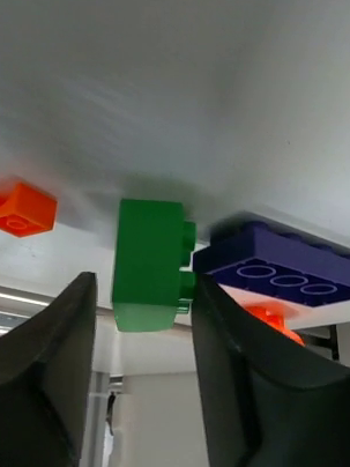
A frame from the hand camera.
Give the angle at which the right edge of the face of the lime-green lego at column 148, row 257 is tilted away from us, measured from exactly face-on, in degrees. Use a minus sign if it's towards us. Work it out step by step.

Normal (right, down, forward): x=0.10, y=-0.21, z=-0.97
Result: 3

